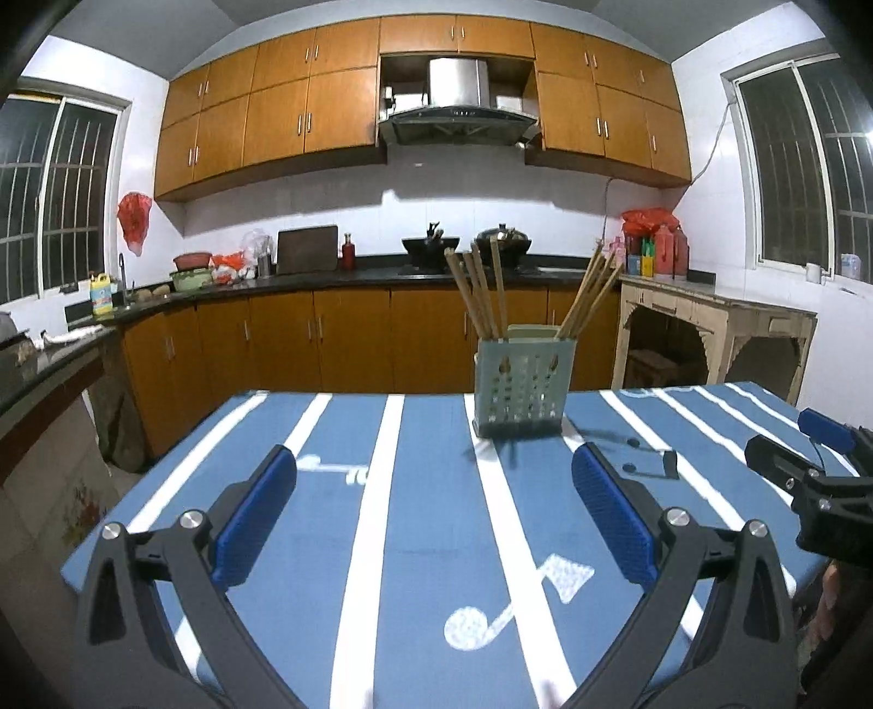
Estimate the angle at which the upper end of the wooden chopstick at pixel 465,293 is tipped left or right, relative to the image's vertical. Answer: left by 21 degrees
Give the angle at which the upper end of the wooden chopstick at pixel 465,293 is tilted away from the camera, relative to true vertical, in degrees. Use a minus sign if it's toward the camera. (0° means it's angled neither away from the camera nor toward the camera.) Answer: -19
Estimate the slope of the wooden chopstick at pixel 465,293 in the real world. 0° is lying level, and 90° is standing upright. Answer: 63 degrees
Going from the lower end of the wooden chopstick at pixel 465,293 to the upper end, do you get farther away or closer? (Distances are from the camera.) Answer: closer
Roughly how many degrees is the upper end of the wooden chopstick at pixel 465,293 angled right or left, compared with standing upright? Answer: left by 21 degrees
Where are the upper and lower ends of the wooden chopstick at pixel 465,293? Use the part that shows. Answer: 447,247 and 482,338
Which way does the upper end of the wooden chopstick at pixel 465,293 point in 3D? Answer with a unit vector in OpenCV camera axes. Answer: x=-0.37, y=-0.76, z=-0.54
